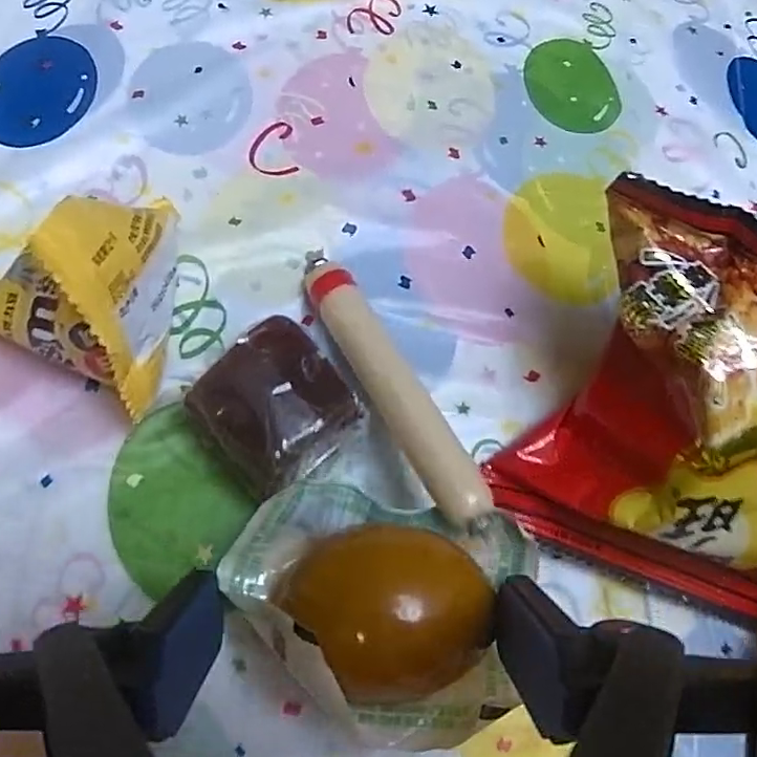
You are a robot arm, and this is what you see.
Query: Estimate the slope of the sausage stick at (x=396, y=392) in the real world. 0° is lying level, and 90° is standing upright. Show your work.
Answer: Ends: upper (x=313, y=263); lower (x=477, y=521)
Axis, lower to upper (right, down, forward): x=-0.48, y=-0.76, z=0.43
Up: x=0.22, y=-0.33, z=-0.92
Result: 14°
